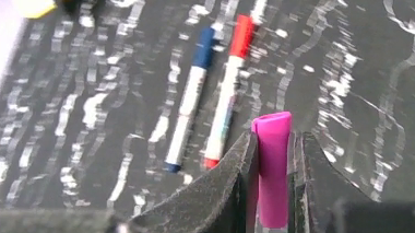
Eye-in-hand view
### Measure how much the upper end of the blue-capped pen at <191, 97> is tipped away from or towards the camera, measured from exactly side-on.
7 deg away from the camera

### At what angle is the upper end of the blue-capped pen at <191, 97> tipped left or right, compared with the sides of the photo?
16 deg right

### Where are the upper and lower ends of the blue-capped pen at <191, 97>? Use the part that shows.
<211, 26> and <170, 171>

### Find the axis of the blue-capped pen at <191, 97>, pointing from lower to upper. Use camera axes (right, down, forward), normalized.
x=0.26, y=-0.96, z=0.09

